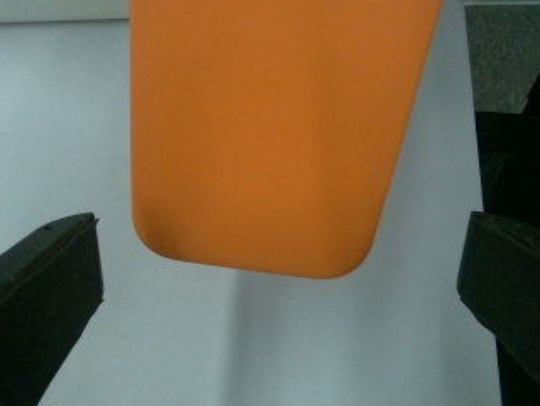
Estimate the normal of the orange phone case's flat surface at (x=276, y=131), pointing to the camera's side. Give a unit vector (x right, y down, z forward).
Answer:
x=-0.01, y=0.35, z=-0.94
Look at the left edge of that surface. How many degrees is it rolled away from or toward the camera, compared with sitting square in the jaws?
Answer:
Away from the camera by 5 degrees.
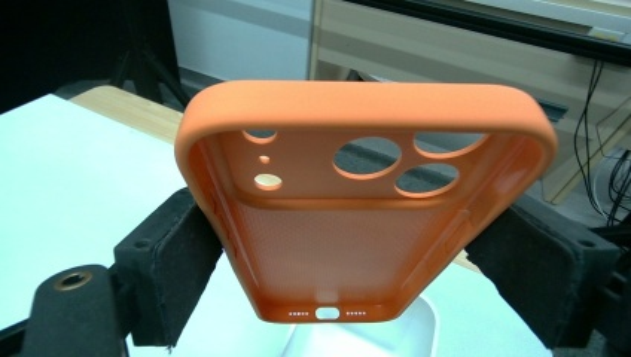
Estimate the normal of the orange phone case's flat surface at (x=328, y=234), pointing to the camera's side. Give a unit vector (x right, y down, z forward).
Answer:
x=0.00, y=0.77, z=-0.64
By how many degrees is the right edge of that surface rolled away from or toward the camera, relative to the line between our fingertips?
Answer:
0 degrees.
